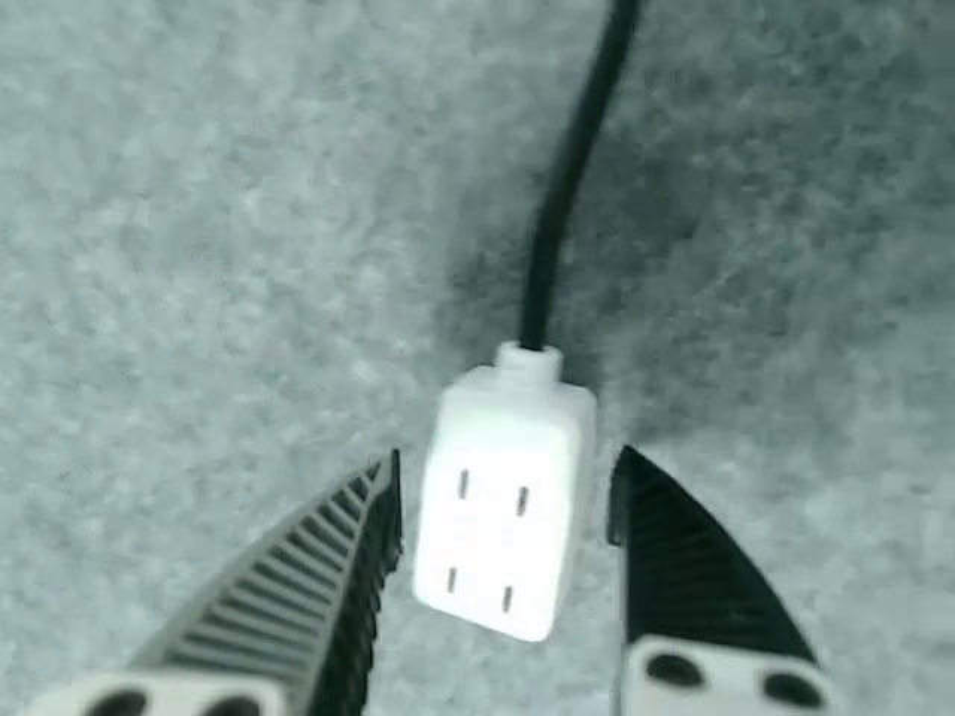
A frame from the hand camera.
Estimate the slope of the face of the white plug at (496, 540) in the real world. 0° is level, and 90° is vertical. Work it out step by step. Normal (right, down, forward): [-0.36, 0.23, -0.90]
Up: [-0.37, 0.24, -0.90]
Result: 0°.
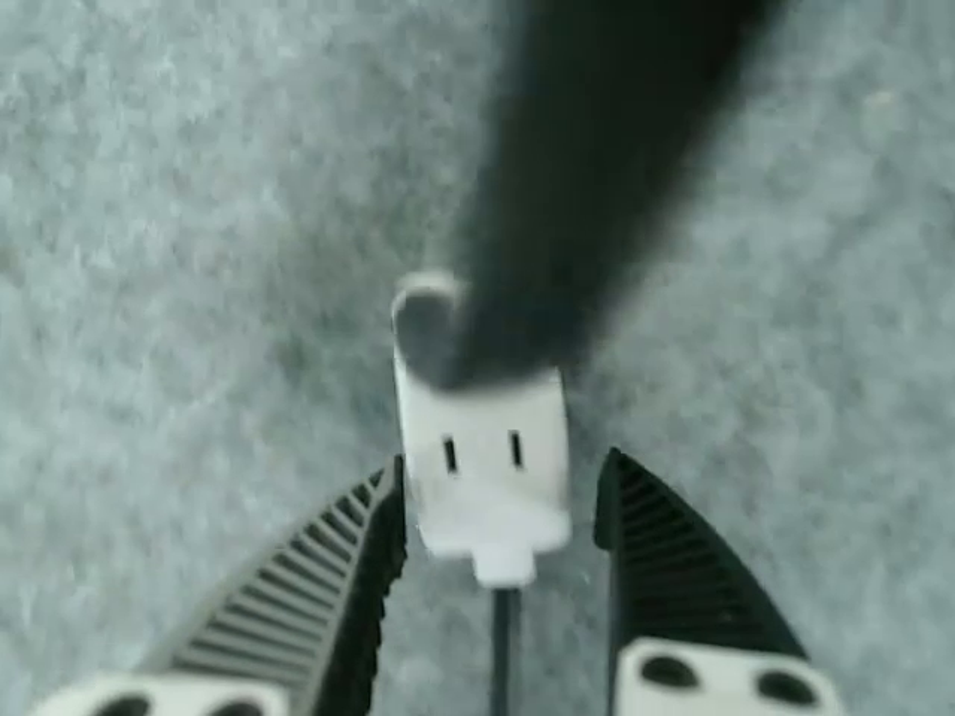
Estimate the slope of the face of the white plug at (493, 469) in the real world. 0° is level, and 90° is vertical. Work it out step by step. Normal (right, down, forward): [-0.07, 0.00, -1.00]
Up: [-0.14, 0.07, -0.99]
Result: 6°.
